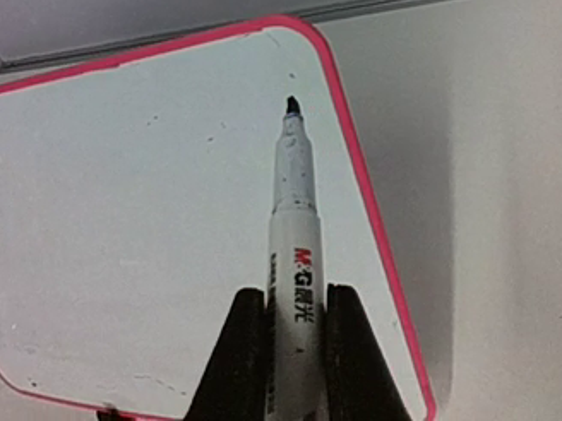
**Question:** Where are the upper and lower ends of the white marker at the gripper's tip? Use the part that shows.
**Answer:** (296, 98) and (295, 420)

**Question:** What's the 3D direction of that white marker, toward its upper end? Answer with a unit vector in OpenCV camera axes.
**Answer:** (0.02, -0.70, 0.72)

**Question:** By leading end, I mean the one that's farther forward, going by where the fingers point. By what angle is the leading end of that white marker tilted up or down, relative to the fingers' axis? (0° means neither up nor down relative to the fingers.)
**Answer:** down by 1 degree

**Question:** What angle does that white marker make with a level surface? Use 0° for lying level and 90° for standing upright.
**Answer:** 14 degrees

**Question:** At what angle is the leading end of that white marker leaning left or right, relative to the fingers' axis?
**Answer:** 0 degrees

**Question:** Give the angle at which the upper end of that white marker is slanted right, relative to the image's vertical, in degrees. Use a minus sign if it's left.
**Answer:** 0

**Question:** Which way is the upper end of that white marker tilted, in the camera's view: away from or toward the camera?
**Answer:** away

